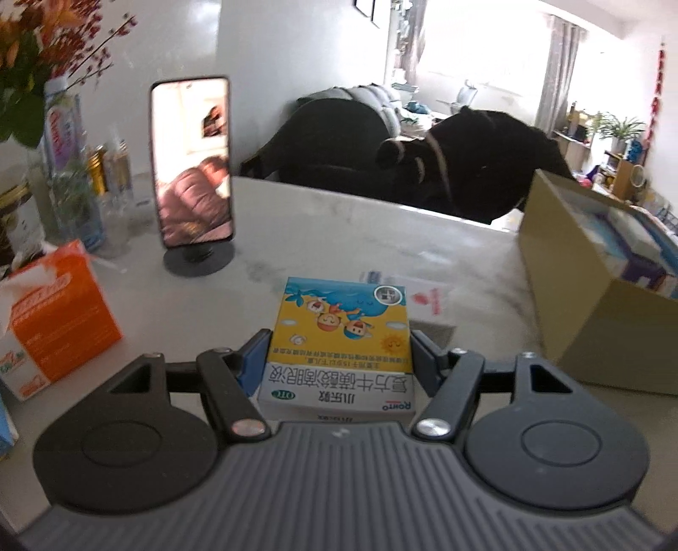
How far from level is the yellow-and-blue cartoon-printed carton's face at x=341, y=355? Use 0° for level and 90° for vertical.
8°
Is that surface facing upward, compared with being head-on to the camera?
yes
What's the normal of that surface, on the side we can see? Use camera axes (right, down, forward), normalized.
(0.02, -0.70, -0.71)
